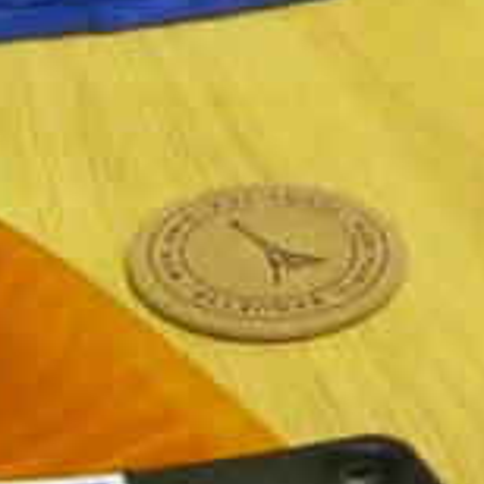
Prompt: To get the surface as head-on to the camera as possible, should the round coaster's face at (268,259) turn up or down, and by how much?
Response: turn it 49° down

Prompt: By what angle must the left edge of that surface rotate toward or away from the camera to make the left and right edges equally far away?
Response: turn it 4° away from the camera

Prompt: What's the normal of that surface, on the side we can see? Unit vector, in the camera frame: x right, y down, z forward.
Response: (0.03, -0.77, -0.64)

